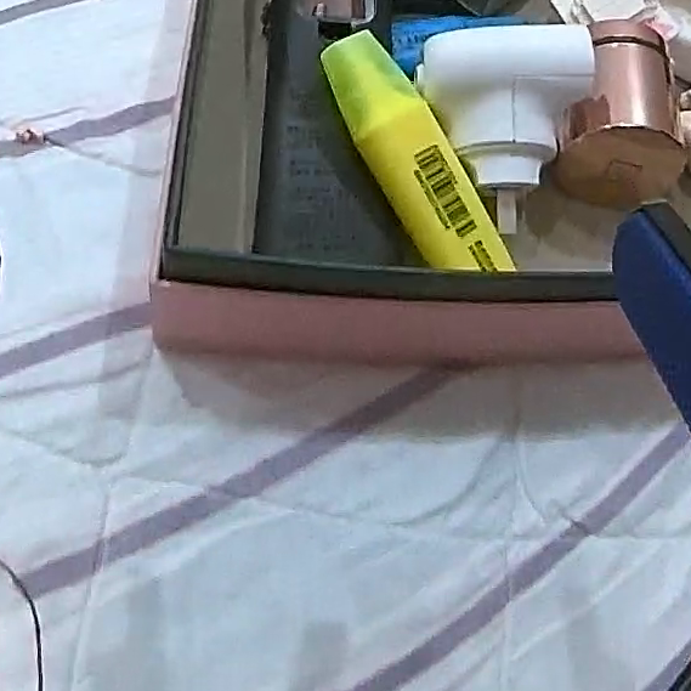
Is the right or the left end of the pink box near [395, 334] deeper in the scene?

right

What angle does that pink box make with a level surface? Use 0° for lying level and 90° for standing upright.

2°

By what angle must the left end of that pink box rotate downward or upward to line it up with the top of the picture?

turn it 2° down

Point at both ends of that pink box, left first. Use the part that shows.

[148, 312] and [641, 331]

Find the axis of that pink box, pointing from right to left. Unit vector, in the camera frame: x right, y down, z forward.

x=-0.97, y=-0.06, z=-0.24

